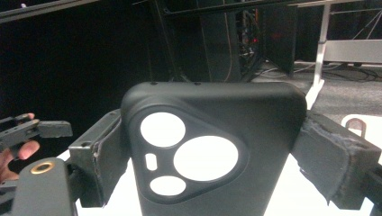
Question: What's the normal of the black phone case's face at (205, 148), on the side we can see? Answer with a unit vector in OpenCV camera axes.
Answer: x=0.06, y=0.38, z=-0.92

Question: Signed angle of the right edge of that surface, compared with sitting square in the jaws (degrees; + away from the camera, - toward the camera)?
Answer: 3

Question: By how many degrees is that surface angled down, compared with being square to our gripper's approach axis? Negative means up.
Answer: 4

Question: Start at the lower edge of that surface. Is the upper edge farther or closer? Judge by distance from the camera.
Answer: Closer.

